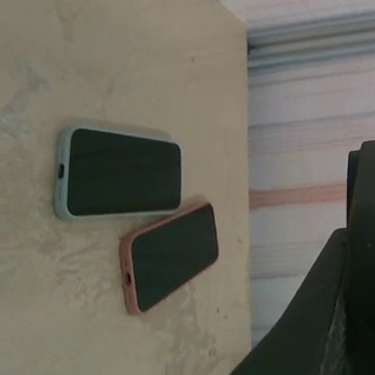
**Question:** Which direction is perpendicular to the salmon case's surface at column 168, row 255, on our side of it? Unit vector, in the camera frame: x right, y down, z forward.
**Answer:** x=0.84, y=-0.05, z=-0.54

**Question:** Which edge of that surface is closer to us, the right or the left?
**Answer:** left

